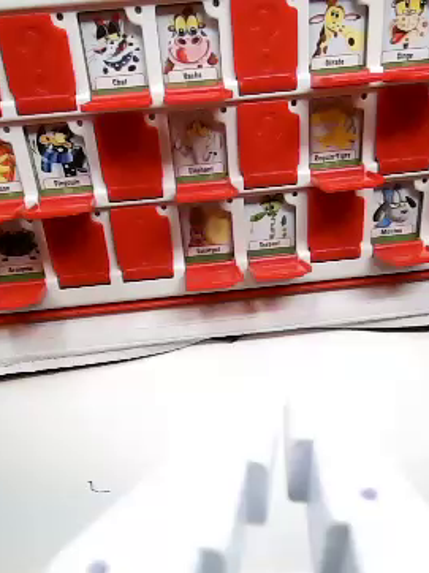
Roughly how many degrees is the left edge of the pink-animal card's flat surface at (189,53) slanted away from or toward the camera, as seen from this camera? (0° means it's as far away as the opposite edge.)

Toward by 2 degrees.

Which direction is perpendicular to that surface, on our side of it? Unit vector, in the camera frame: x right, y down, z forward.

[0.07, 0.42, -0.91]

